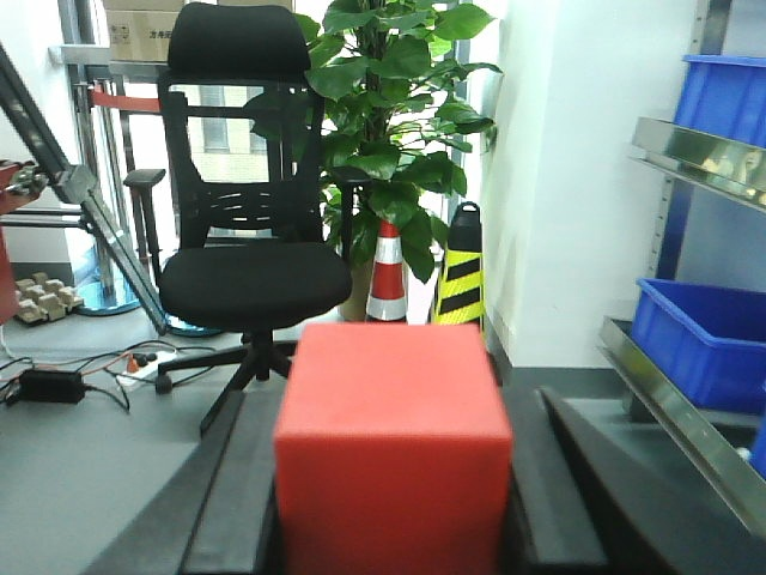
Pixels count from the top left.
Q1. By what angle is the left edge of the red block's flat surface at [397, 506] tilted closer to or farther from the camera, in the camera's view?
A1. closer to the camera by 2°

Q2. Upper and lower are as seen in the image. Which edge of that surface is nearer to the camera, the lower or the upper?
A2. the upper edge

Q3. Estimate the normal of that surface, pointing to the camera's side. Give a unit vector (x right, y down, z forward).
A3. [0.01, 0.39, -0.92]

